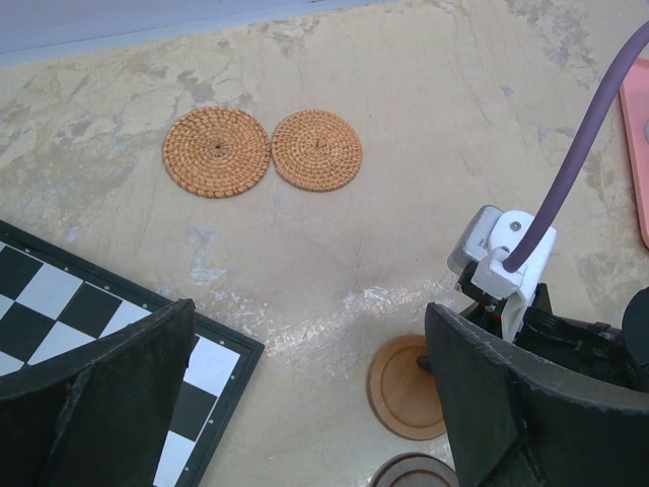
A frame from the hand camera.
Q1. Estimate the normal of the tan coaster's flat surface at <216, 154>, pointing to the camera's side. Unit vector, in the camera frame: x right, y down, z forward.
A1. x=0.14, y=-0.35, z=-0.93

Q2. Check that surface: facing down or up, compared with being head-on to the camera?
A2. Up.

